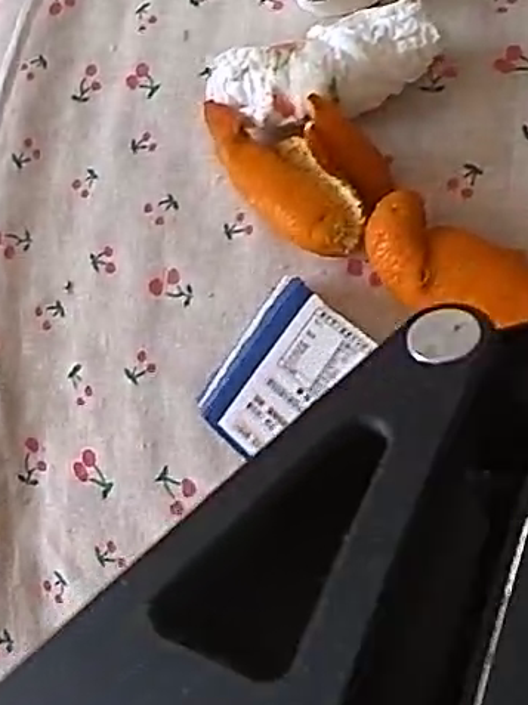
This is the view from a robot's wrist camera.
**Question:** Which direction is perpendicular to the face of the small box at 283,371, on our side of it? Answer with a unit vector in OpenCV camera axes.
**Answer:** x=-0.44, y=-0.27, z=-0.86

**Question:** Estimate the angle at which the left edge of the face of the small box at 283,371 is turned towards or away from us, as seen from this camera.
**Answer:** Away from us by 26°

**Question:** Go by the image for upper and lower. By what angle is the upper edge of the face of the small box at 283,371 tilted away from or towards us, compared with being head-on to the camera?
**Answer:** Away from us by 16°

